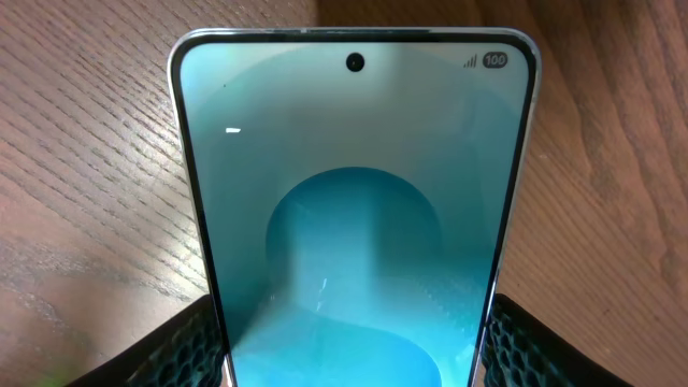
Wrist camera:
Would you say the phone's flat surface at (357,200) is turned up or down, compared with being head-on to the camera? down
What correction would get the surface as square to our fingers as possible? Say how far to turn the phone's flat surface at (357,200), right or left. 0 degrees
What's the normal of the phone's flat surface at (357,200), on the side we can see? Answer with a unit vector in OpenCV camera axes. x=-0.01, y=0.42, z=-0.91
